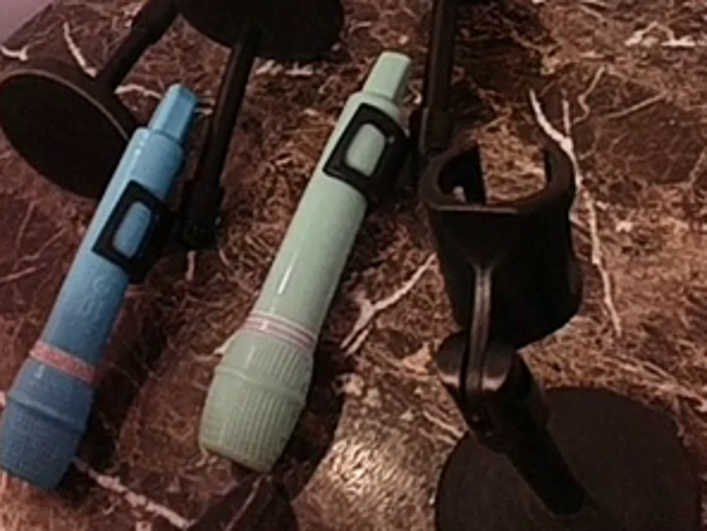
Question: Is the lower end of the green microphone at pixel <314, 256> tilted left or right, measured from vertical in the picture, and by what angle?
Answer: Left by 23 degrees

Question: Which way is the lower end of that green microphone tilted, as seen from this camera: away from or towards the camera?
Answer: Towards the camera

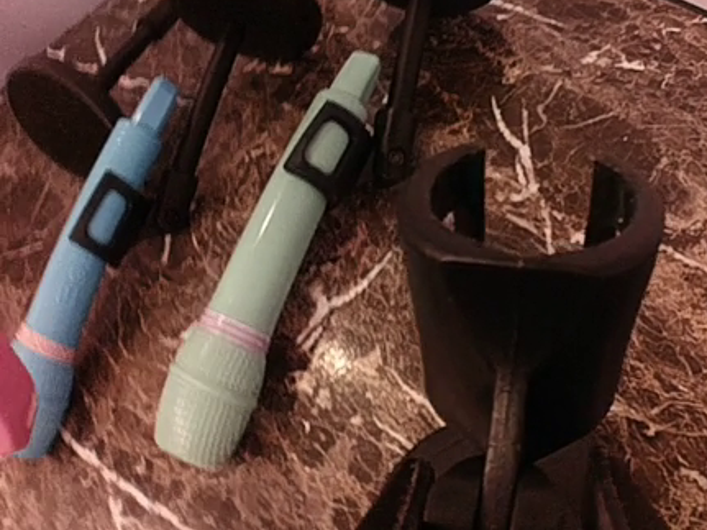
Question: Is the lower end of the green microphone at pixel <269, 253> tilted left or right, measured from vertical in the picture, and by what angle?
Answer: Left by 25 degrees

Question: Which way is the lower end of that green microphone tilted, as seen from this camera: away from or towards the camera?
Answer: Towards the camera

